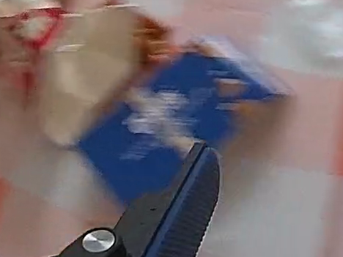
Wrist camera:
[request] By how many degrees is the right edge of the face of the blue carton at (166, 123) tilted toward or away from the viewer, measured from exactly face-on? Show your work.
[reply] Normal (right, down, forward): x=-0.21, y=-0.38, z=-0.90
Result: 14° toward.
